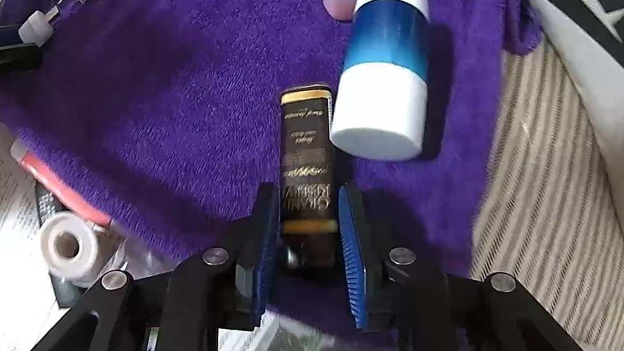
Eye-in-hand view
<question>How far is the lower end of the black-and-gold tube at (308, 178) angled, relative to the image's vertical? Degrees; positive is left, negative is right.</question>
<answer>-2</answer>
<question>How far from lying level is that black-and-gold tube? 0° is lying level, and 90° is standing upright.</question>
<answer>1 deg.</answer>
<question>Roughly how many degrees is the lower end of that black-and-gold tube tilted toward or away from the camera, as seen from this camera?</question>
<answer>15 deg toward.</answer>
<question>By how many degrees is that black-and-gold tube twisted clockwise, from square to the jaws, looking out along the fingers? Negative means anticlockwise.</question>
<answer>-2</answer>
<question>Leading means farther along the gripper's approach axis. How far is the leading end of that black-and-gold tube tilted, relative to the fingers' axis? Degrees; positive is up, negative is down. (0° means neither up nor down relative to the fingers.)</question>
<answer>49</answer>
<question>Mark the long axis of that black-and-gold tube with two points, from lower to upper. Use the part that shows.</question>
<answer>(311, 271) and (306, 84)</answer>
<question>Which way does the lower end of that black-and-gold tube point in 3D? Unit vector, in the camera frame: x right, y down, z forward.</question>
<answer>[0.03, 0.97, -0.25]</answer>
